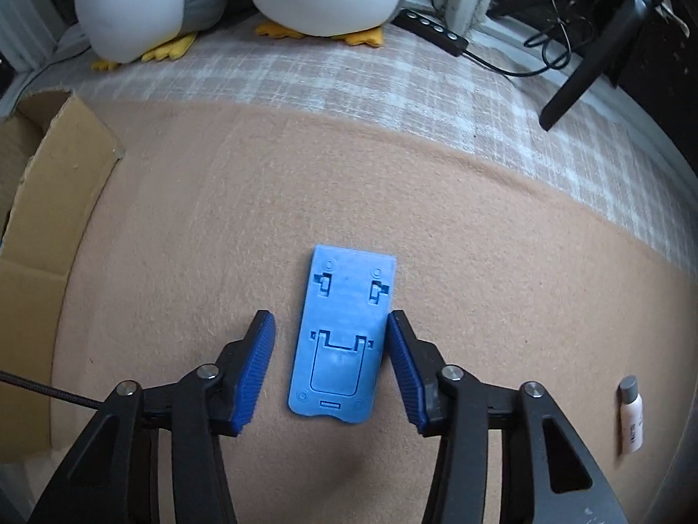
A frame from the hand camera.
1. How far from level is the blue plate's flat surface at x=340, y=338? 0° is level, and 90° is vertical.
2 deg
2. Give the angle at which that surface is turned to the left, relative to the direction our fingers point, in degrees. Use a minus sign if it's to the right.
2
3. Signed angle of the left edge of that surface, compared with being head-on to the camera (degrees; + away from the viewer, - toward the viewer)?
-1
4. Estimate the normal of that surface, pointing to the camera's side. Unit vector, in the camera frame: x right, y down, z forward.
(0.04, -0.20, -0.98)
